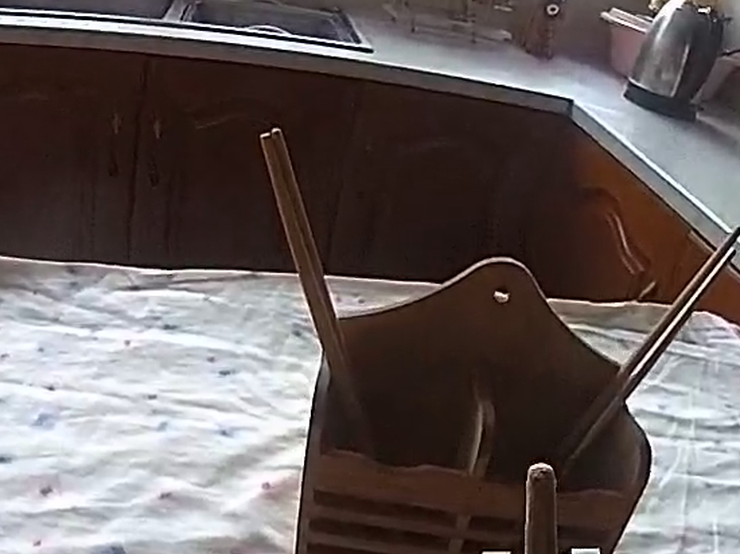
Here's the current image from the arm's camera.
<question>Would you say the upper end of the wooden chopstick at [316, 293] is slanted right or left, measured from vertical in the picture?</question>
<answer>left</answer>
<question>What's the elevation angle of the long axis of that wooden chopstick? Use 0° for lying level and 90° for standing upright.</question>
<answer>63 deg</answer>
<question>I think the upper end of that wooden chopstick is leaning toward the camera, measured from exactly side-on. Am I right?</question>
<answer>yes</answer>
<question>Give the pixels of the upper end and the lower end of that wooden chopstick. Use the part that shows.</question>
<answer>[268, 129] and [370, 457]</answer>
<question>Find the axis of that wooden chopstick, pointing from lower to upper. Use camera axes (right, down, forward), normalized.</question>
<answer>[-0.26, -0.91, -0.32]</answer>
